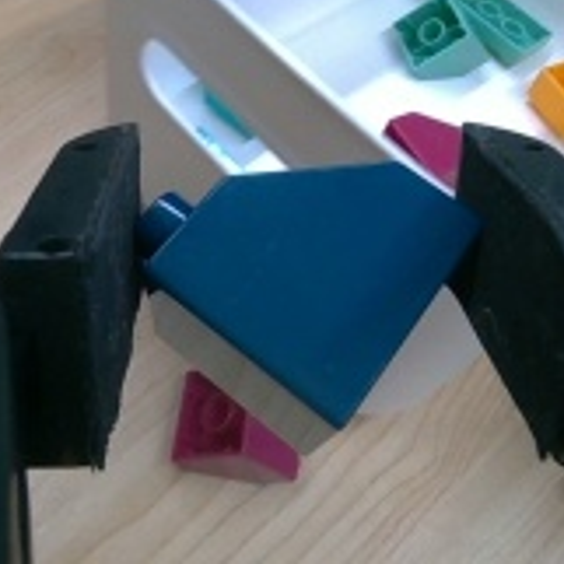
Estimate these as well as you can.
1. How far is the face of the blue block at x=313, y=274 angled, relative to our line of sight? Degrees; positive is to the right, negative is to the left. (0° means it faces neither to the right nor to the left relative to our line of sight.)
6
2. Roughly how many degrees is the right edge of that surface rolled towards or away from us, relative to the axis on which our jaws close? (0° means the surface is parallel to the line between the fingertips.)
0°
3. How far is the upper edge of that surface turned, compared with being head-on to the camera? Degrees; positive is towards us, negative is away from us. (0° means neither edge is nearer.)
-25
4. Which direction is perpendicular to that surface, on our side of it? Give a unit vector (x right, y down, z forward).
x=0.06, y=-0.41, z=-0.91
